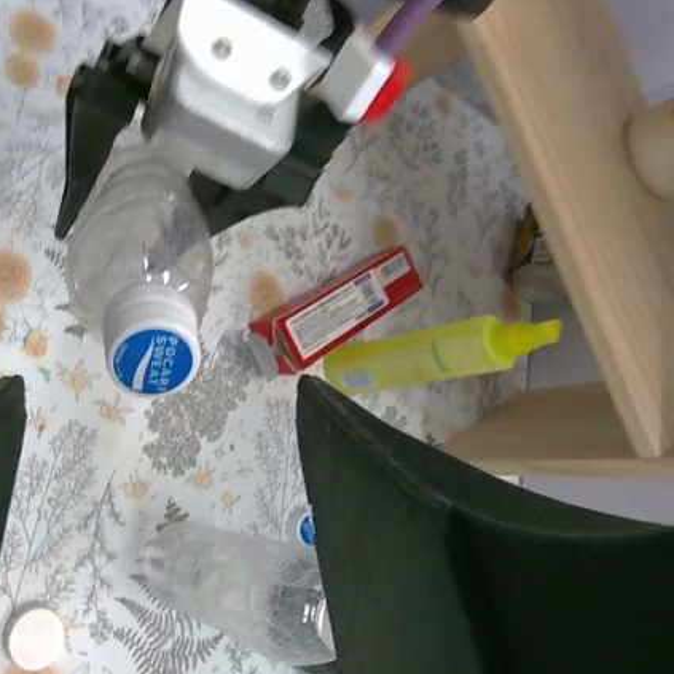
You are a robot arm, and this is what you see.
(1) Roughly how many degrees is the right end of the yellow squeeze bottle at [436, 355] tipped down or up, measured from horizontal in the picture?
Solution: 11° up
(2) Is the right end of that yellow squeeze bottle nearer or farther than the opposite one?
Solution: nearer
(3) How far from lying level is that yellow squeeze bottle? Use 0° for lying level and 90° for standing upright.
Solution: 86°
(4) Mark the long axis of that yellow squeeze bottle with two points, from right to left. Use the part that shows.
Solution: [562, 330] and [325, 377]
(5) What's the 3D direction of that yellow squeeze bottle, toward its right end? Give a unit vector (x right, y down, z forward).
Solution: (0.70, -0.19, -0.68)
